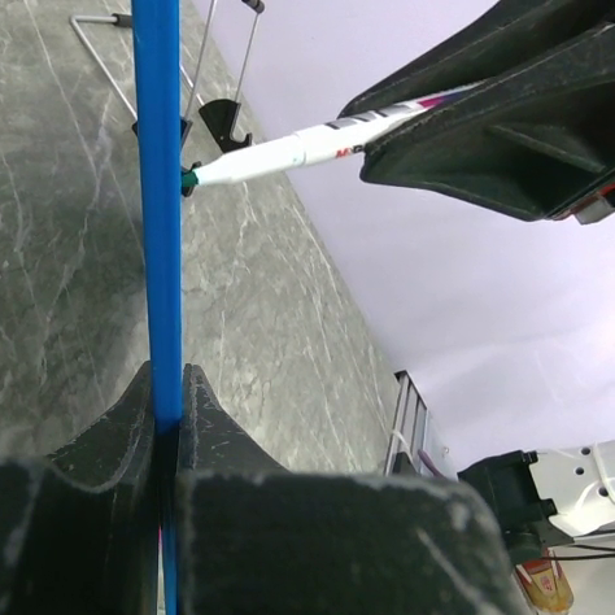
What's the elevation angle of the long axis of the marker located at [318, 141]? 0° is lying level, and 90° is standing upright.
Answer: 49°.
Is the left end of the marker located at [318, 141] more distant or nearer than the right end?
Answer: Nearer.
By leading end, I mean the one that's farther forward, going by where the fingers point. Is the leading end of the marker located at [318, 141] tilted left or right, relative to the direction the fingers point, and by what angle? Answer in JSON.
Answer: {"direction": "right", "degrees": 68}
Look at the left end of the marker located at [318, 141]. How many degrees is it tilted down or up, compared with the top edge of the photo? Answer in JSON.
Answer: {"direction": "down", "degrees": 18}
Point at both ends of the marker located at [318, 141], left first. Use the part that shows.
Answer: [182, 185] and [479, 90]
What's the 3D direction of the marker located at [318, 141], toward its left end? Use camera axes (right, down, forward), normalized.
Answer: (-0.88, 0.34, -0.34)
